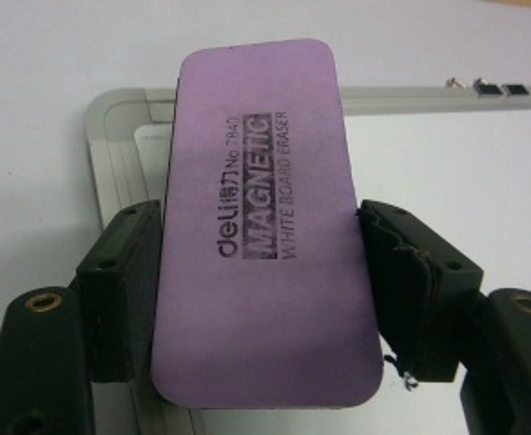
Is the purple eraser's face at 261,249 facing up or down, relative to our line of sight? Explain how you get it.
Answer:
Normal (right, down, forward): x=0.00, y=-0.41, z=-0.91
Result: Up
